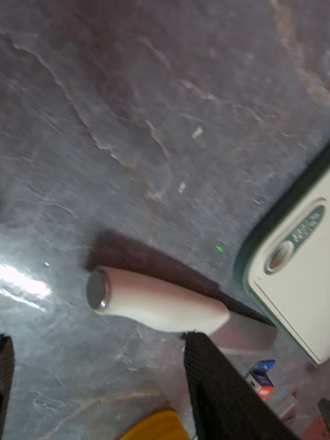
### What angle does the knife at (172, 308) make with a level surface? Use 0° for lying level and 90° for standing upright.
4 degrees

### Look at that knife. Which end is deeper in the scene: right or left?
right

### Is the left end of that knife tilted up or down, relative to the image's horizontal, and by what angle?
up by 20 degrees

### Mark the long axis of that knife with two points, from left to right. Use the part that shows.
(88, 278) and (275, 345)

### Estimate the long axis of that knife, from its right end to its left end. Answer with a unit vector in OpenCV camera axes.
(-0.48, -0.34, -0.81)

